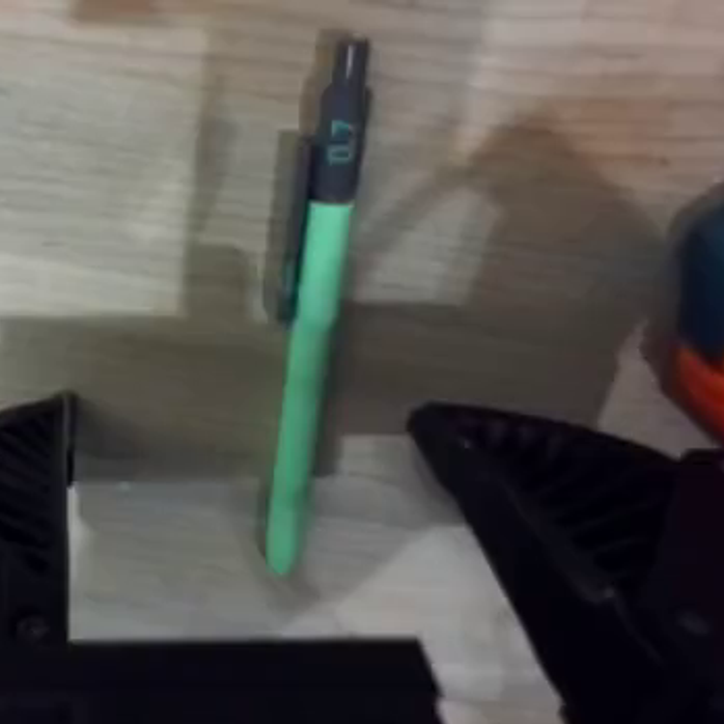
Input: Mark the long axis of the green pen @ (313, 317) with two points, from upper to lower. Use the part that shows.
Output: (351, 38) and (278, 573)
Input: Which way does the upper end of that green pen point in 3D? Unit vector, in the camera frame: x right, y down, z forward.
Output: [0.14, -0.90, -0.41]
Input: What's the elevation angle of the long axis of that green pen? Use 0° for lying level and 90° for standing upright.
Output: 2°
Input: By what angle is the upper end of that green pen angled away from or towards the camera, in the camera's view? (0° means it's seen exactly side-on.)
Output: 24° towards
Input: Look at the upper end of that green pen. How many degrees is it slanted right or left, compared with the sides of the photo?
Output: 8° right
